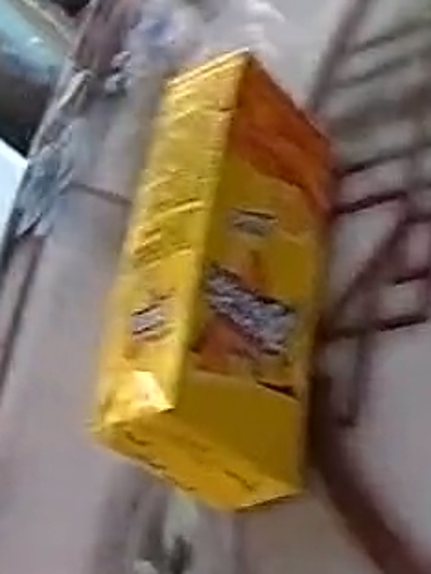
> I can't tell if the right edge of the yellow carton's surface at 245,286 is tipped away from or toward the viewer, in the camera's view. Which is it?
Away.
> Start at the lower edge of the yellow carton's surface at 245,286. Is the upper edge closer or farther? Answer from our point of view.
Farther.
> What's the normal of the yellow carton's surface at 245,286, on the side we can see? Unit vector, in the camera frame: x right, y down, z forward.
(0.73, -0.26, -0.64)
